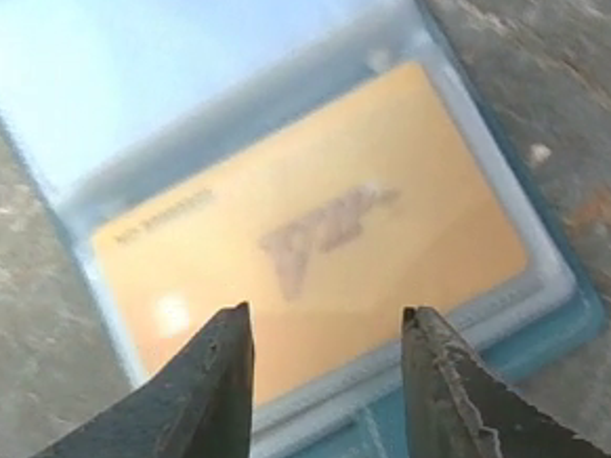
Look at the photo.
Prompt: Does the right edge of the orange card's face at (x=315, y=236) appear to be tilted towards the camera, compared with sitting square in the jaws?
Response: Yes

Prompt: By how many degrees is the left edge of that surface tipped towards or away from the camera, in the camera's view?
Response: 9 degrees away

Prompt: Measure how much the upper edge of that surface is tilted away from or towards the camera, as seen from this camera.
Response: 6 degrees away

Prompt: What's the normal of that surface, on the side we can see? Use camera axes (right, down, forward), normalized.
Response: [-0.17, -0.12, -0.98]

